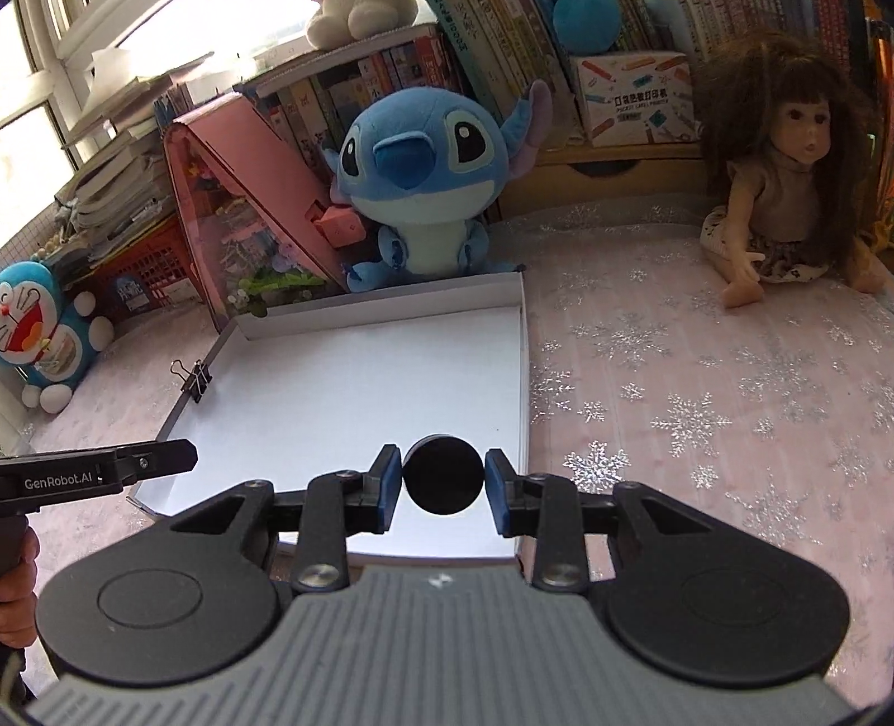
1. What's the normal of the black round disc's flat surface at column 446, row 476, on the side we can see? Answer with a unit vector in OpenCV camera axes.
x=-0.03, y=0.01, z=-1.00
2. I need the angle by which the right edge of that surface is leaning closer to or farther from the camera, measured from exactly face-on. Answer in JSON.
{"direction": "closer", "degrees": 2}
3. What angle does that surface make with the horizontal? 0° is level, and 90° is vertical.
45°.
